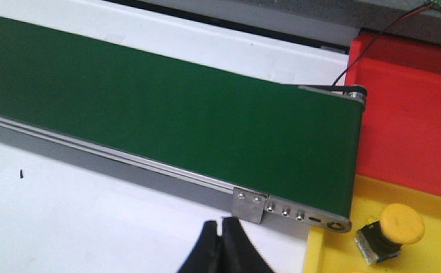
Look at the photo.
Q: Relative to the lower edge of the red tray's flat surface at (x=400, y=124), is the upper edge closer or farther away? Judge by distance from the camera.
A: Farther away
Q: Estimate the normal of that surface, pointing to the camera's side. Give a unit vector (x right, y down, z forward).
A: (0.01, -0.60, -0.80)
